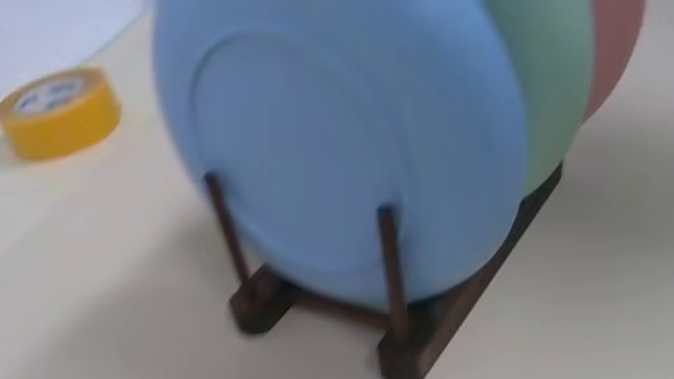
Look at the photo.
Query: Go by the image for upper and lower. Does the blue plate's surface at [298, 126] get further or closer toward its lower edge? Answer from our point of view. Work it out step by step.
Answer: Normal (right, down, forward): (-0.50, 0.52, -0.69)
Result: further
